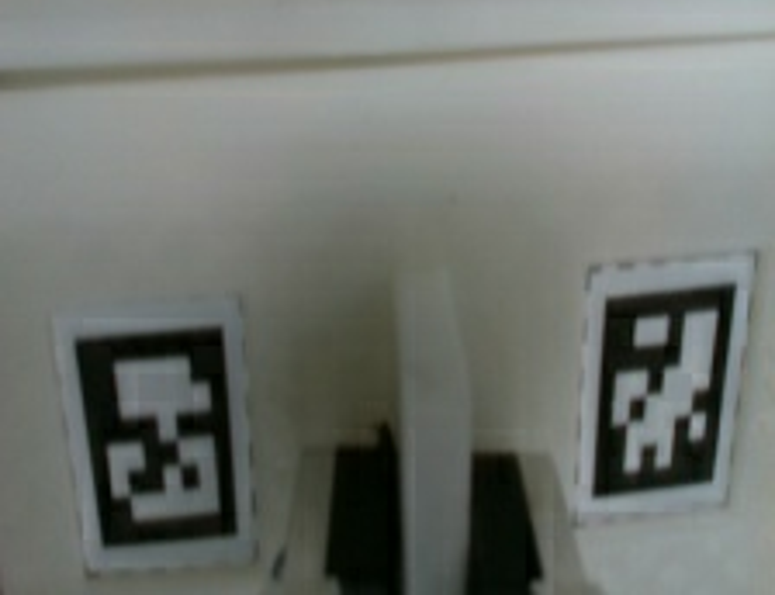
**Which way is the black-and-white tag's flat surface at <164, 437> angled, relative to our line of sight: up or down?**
down

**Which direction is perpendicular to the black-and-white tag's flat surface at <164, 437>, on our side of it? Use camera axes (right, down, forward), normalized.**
x=0.15, y=0.48, z=-0.86

